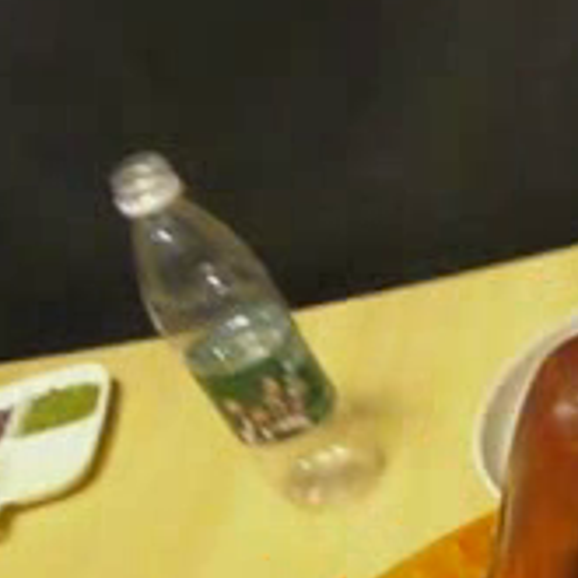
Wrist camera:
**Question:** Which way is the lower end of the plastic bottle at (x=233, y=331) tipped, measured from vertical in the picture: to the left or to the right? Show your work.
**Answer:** Ends: lower (x=353, y=496); upper (x=123, y=160)
Result: To the right.

